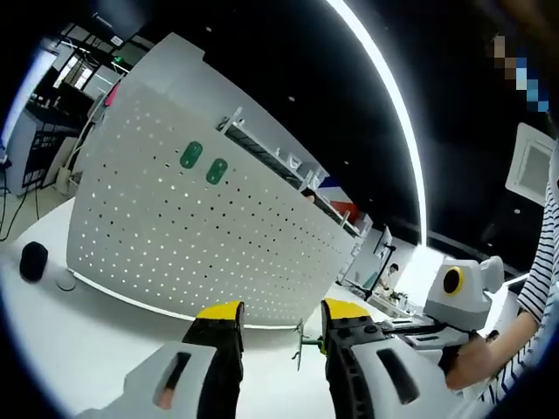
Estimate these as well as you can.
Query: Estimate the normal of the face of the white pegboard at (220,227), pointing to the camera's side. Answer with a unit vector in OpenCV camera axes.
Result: (0.52, 0.25, -0.81)
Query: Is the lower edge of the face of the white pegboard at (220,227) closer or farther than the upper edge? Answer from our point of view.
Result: Farther.
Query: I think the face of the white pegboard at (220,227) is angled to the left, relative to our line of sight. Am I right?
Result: No.
